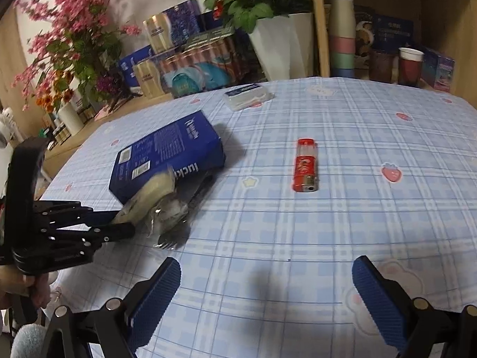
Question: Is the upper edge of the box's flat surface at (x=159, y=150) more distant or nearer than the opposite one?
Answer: More distant.

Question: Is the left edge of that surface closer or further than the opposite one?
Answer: Further.

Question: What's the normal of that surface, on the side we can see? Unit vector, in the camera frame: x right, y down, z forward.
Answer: (-0.26, -0.70, -0.66)

